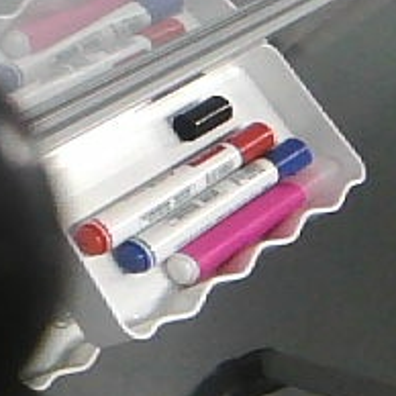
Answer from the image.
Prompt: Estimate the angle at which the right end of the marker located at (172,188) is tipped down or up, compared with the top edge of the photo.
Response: 31° up.

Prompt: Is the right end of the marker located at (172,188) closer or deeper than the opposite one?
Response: Deeper.

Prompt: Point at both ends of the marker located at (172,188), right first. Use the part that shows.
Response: (270,129) and (78,246)

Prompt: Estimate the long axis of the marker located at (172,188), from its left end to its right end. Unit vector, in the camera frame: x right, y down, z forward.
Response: [0.55, -0.38, 0.74]

